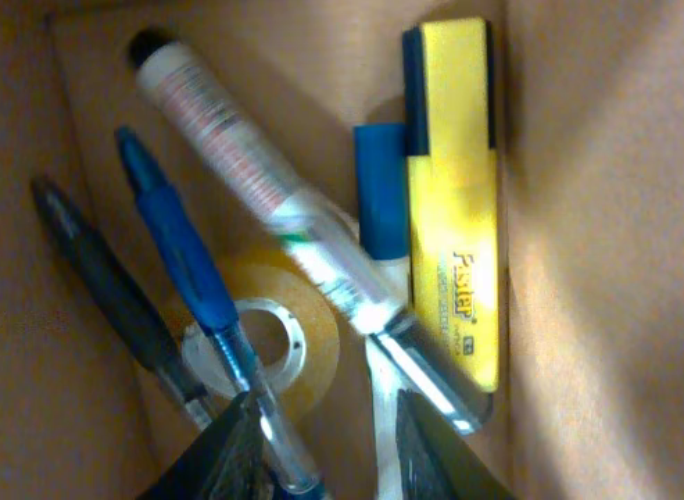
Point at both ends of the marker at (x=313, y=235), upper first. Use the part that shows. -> (x=140, y=32) and (x=478, y=427)
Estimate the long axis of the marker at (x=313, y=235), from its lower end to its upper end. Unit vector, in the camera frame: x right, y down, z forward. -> x=-0.64, y=-0.75, z=-0.13
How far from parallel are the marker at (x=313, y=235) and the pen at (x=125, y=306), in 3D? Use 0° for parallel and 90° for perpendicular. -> 12°
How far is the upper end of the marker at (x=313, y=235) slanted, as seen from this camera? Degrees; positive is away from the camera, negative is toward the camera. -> -5
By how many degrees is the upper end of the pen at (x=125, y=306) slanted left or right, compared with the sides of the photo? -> left by 35°
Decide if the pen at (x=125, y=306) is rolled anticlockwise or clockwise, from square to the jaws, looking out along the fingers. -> anticlockwise
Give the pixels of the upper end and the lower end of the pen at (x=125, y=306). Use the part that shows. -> (x=35, y=177) and (x=208, y=424)
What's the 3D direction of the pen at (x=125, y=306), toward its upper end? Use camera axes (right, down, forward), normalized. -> x=-0.48, y=-0.85, z=-0.22
